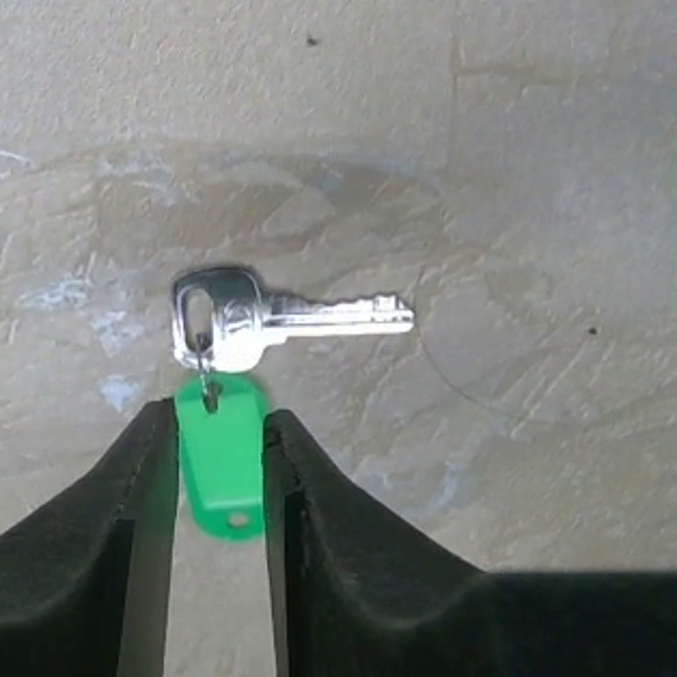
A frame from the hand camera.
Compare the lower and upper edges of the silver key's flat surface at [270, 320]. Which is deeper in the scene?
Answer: The lower edge.
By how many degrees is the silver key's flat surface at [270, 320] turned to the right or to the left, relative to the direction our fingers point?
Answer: To the right by 1 degree.
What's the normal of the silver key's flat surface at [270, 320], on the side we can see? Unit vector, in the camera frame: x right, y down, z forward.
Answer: (0.13, 0.38, -0.91)
